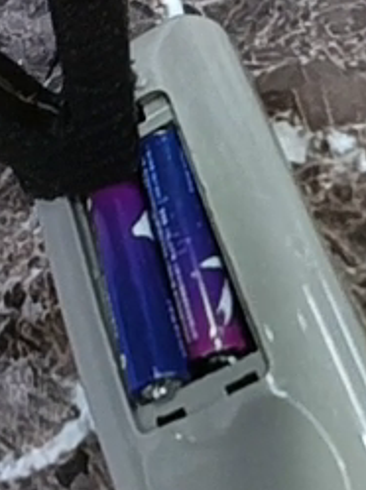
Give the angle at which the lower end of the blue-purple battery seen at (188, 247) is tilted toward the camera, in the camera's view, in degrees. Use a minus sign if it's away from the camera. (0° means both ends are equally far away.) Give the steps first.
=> Ends: lower (223, 363); upper (155, 130)
Axis, upper to lower (right, down, forward): (0.25, 0.86, -0.44)
Result: 26
